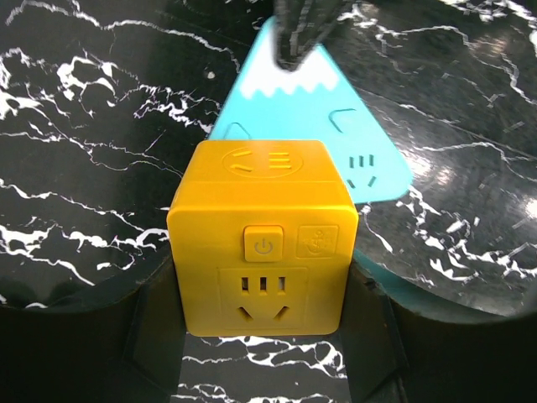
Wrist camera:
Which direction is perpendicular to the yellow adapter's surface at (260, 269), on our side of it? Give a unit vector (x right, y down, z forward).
[0.03, 0.48, -0.87]
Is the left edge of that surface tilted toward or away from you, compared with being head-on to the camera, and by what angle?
toward by 1 degree
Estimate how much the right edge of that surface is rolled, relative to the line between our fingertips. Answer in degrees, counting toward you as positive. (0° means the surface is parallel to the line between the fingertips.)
-2
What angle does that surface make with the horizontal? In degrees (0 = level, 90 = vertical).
21 degrees
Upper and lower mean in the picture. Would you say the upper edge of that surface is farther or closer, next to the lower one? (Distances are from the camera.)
closer
